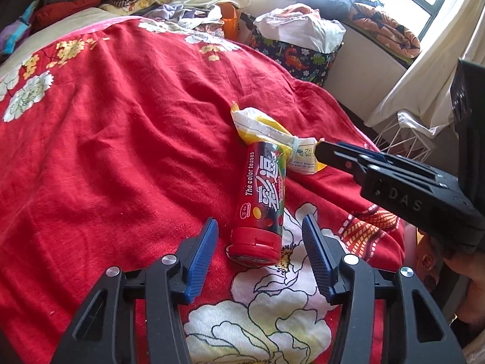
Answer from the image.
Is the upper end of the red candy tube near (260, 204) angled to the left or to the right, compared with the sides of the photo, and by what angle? 6° to the right
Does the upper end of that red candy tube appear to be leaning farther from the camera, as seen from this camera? Yep
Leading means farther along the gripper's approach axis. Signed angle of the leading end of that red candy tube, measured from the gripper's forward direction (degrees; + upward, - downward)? 40
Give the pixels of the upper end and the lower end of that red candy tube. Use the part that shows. (267, 142) and (253, 266)
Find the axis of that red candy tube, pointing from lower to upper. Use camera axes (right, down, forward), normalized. (0.15, -0.84, 0.52)
